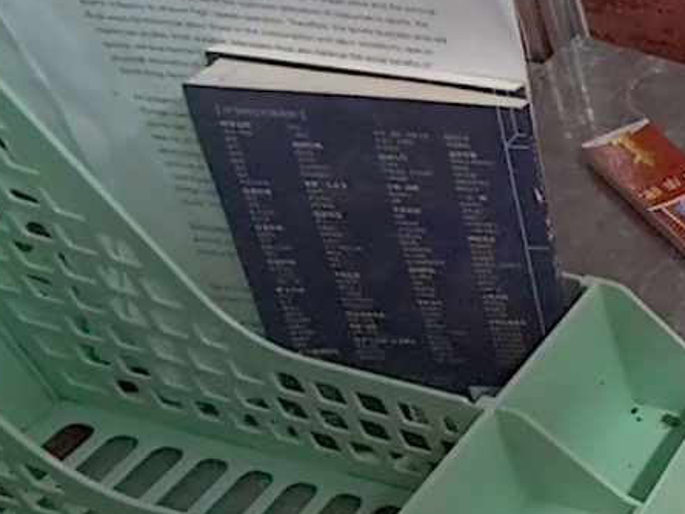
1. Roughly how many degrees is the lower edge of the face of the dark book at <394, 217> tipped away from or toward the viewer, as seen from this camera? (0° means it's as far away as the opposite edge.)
away by 31 deg
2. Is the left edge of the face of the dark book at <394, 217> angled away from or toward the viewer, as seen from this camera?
away
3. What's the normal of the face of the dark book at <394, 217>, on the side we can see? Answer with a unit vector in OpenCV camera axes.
x=-0.42, y=0.51, z=-0.76
